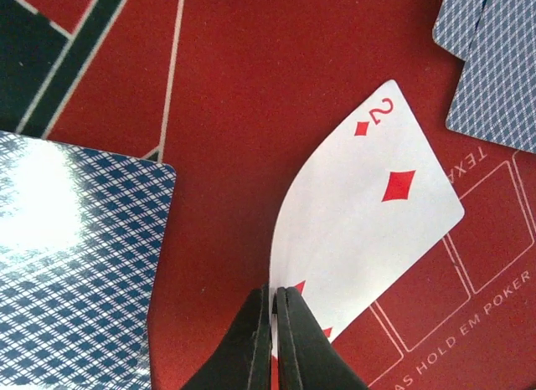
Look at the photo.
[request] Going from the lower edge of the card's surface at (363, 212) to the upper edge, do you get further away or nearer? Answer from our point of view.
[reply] nearer
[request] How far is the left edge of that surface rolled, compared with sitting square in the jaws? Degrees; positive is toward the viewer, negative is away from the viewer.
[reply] 19
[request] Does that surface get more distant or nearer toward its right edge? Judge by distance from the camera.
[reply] more distant
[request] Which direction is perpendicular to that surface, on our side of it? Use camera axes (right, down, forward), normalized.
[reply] x=0.32, y=0.24, z=-0.92
